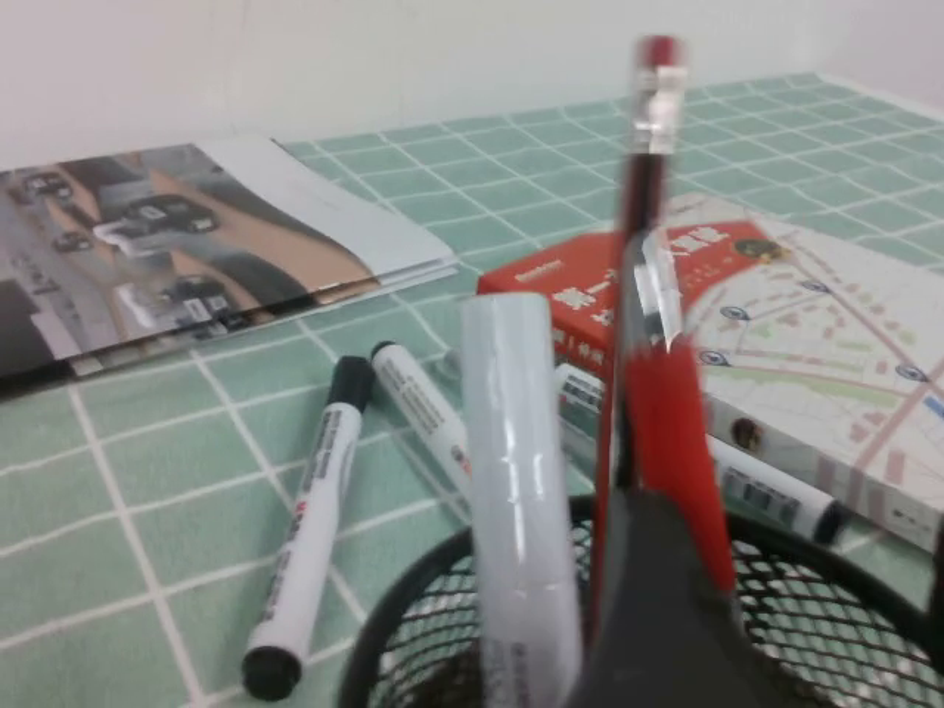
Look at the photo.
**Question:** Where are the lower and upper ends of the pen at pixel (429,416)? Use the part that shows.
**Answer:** (476,491) and (382,341)

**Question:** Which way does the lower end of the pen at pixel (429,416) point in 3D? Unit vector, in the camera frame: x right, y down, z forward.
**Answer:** (0.40, 0.53, -0.75)

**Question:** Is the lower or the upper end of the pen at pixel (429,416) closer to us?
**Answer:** the lower end

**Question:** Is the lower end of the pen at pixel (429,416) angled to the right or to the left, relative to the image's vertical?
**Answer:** to the right

